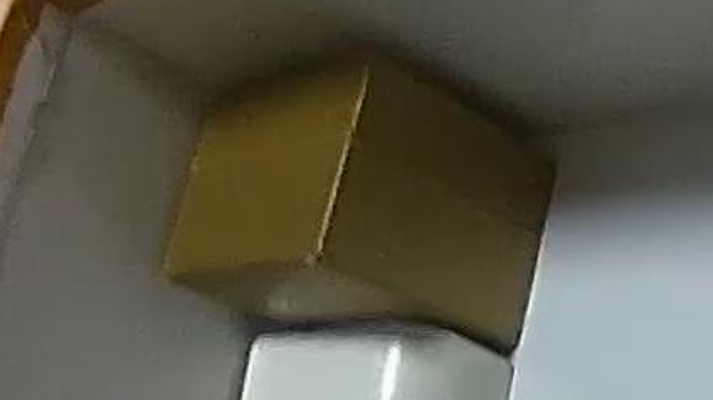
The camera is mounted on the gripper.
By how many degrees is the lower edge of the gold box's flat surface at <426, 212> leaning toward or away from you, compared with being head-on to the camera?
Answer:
Toward by 2 degrees.
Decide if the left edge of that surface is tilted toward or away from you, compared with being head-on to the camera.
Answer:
Toward.
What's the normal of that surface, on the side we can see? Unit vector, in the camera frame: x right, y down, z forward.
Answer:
(0.60, -0.04, -0.80)
